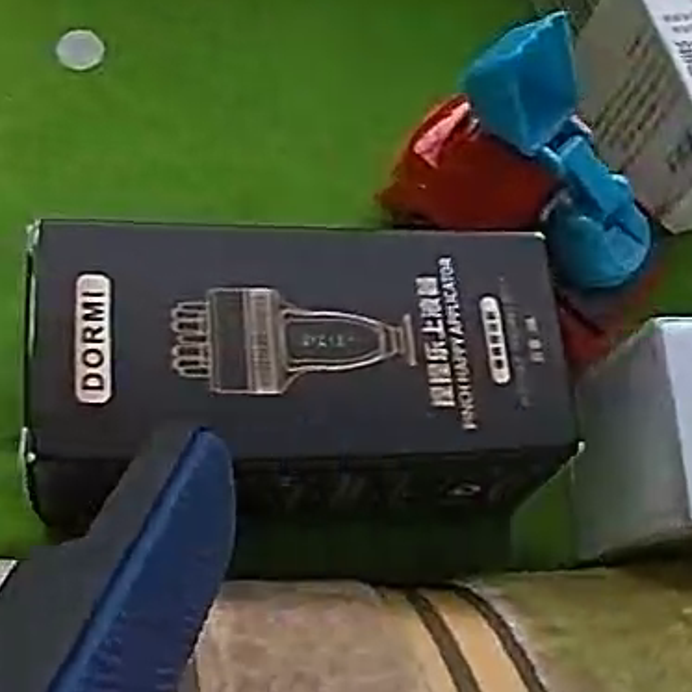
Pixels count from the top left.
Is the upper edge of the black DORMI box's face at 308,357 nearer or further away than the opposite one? further away
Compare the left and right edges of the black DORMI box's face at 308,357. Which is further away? the right edge
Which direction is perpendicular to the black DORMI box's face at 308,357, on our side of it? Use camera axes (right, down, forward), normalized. x=0.19, y=-0.36, z=-0.91
